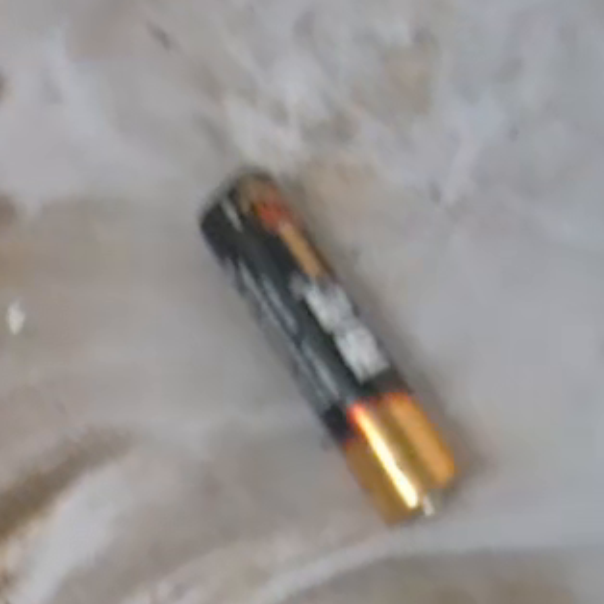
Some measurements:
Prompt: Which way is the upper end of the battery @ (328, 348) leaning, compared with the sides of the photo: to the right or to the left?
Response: Left.

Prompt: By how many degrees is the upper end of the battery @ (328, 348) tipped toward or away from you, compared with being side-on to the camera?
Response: Away by 17°.

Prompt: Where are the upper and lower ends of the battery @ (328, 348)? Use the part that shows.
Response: (224, 183) and (431, 512)

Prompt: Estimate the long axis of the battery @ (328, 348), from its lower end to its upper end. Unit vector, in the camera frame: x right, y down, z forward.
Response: x=-0.54, y=-0.78, z=0.32

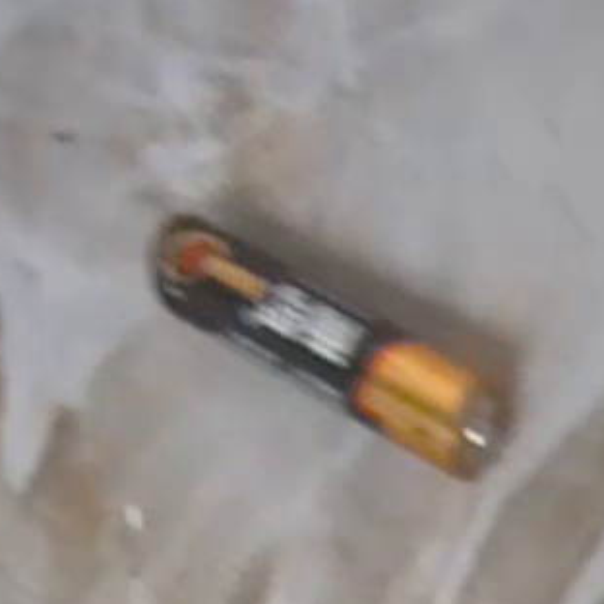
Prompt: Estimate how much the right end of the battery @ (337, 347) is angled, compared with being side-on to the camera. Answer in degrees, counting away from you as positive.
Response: -37

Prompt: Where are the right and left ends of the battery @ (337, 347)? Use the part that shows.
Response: (499, 444) and (154, 239)

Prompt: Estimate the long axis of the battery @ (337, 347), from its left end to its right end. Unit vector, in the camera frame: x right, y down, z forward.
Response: x=0.72, y=0.32, z=-0.62

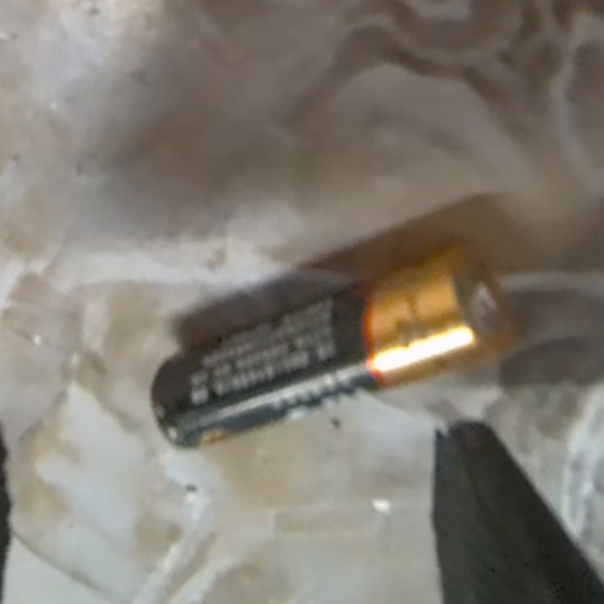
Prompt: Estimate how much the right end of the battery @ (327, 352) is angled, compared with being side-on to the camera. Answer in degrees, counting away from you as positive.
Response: -37

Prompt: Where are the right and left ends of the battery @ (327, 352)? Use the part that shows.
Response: (495, 286) and (157, 418)

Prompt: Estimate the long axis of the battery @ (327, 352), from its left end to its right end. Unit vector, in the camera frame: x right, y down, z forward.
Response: x=0.76, y=-0.30, z=-0.58

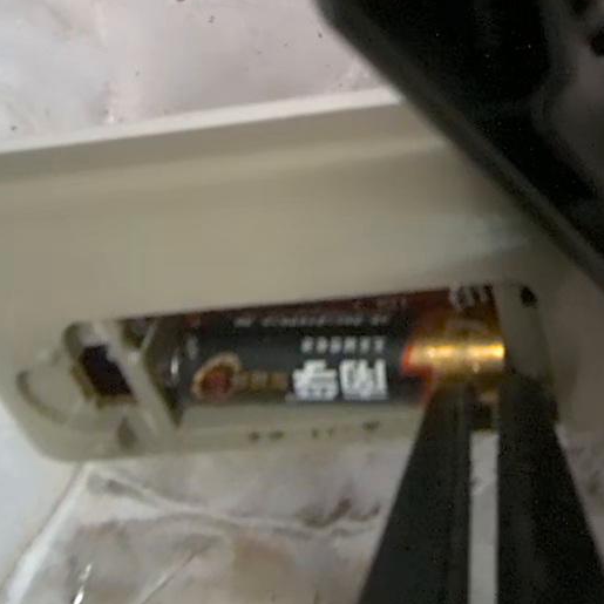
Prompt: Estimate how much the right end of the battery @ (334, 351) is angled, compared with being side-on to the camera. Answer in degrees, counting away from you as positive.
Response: -22

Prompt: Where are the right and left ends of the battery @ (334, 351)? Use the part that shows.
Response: (503, 336) and (151, 368)

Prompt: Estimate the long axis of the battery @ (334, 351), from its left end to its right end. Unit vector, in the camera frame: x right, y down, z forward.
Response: x=0.92, y=-0.05, z=-0.40

